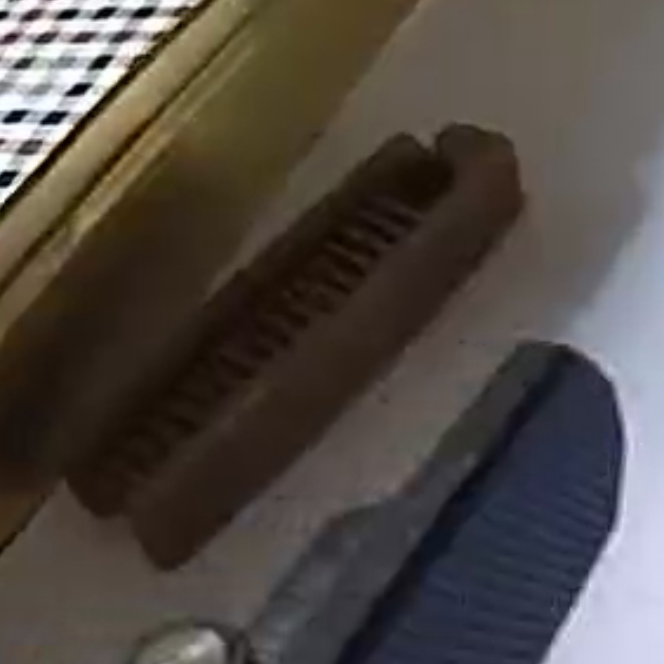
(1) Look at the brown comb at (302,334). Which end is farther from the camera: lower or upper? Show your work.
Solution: Ends: upper (501,136); lower (113,536)
Axis, lower to upper (right, down, forward): [0.65, -0.64, 0.41]
Result: upper
